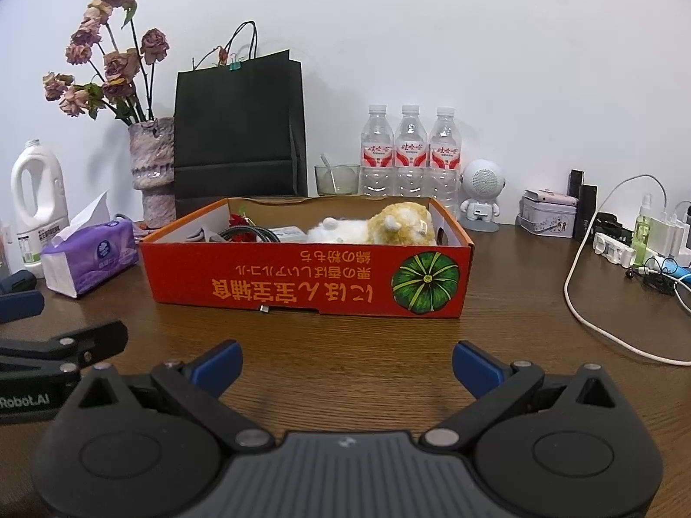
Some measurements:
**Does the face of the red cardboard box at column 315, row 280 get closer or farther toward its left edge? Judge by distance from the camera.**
farther

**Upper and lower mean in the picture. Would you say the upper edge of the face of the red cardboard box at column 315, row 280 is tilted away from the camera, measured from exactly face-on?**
no

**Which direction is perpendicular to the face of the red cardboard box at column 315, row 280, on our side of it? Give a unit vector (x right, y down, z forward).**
(-0.09, 0.42, -0.90)

